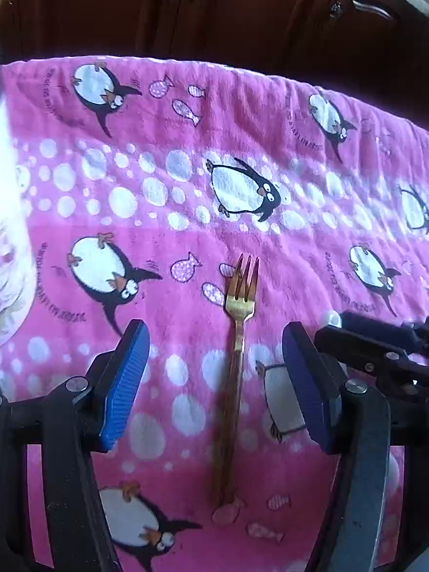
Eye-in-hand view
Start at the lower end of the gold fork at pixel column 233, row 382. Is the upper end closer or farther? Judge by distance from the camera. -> Farther.
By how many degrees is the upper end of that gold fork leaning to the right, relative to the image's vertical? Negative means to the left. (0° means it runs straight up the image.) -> 6
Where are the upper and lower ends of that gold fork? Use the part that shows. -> column 245, row 255 and column 217, row 507
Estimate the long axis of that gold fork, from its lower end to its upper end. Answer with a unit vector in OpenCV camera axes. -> (0.12, -0.89, 0.44)
